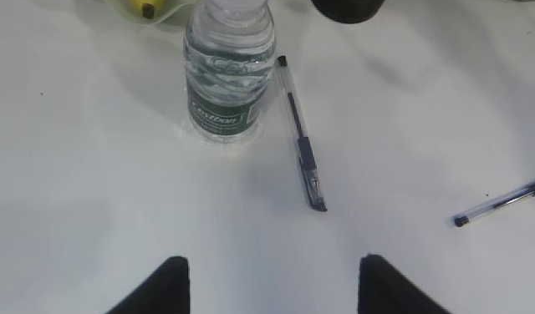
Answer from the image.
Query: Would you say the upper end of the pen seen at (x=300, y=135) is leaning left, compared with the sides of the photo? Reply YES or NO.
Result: YES
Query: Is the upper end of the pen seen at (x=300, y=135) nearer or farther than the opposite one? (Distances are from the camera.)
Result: Farther.
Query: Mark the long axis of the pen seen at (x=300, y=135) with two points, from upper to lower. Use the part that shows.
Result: (x=281, y=56) and (x=319, y=212)
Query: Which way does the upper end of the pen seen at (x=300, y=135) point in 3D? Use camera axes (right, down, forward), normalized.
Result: (-0.20, -0.91, 0.35)
